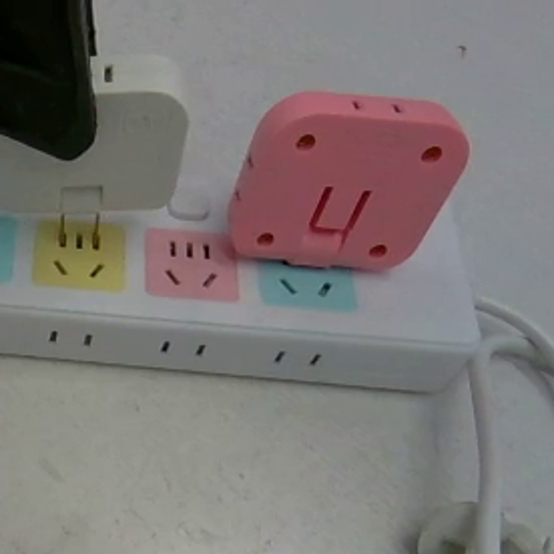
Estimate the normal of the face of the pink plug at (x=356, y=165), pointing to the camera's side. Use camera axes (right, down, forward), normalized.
[0.17, 0.58, -0.79]
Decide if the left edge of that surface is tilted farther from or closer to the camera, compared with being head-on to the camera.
closer to the camera
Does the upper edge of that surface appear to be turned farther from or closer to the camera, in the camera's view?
closer to the camera
